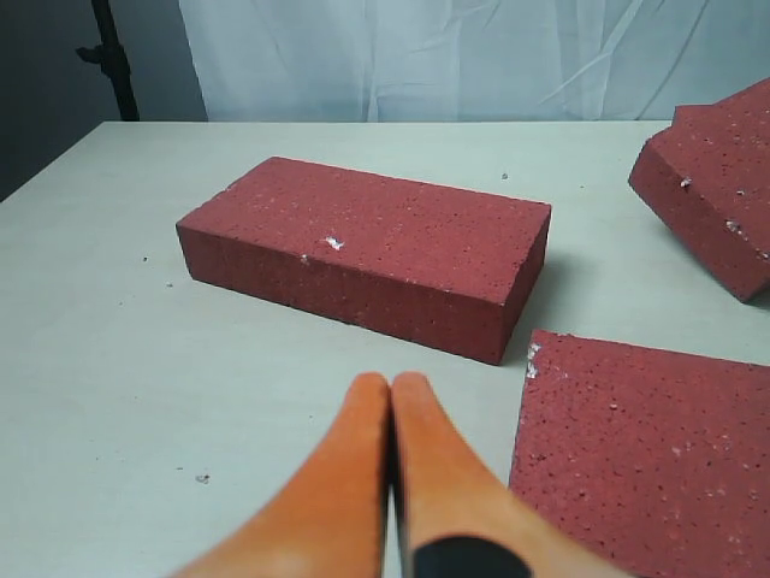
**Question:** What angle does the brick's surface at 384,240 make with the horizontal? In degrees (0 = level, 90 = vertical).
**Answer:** 1°.

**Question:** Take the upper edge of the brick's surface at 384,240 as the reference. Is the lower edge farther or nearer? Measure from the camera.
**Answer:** Nearer.

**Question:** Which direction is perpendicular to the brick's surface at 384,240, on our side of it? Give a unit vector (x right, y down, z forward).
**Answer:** (-0.05, -0.79, -0.61)

